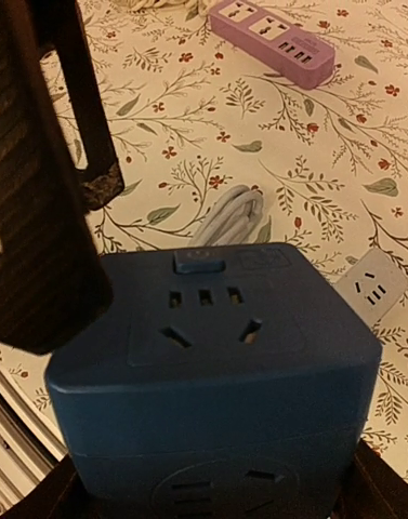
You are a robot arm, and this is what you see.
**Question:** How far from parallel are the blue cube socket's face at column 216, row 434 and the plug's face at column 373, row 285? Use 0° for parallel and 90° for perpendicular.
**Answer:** 41 degrees

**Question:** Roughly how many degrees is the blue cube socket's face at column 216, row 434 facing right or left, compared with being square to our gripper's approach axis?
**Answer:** 7 degrees right

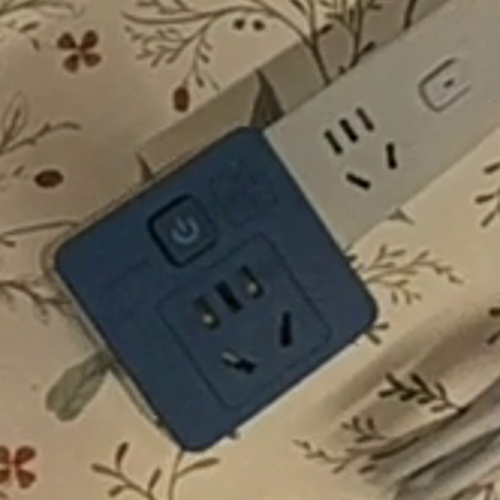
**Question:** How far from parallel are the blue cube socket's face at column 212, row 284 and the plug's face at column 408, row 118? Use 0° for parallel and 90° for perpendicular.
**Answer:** 1 degree

